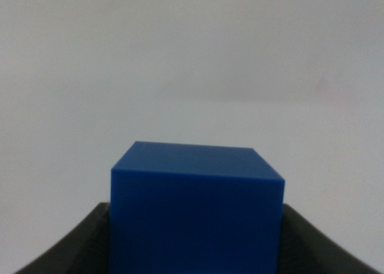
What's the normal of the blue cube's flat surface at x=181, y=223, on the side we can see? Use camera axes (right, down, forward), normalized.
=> [0.14, 0.02, -0.99]
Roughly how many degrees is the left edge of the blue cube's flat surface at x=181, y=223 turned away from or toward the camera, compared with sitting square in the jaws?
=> 5 deg toward.
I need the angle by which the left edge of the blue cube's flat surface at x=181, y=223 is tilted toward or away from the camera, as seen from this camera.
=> 6 deg toward.
